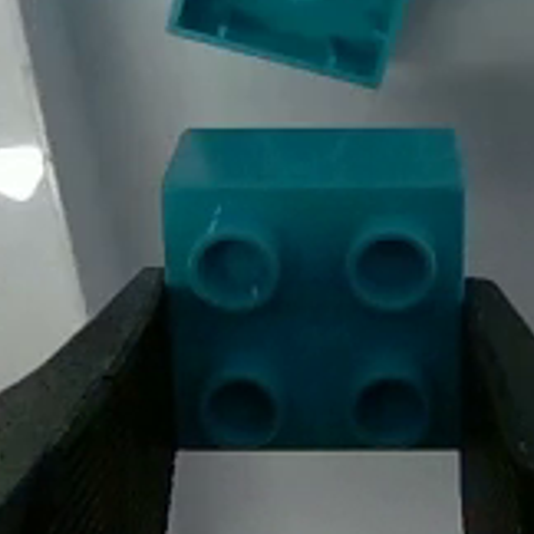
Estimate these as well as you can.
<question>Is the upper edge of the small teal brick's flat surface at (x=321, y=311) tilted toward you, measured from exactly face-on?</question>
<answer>yes</answer>
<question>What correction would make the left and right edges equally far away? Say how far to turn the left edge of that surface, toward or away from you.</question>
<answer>0 degrees</answer>
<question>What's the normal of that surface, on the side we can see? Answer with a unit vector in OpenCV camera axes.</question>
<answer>[-0.04, 0.30, -0.95]</answer>
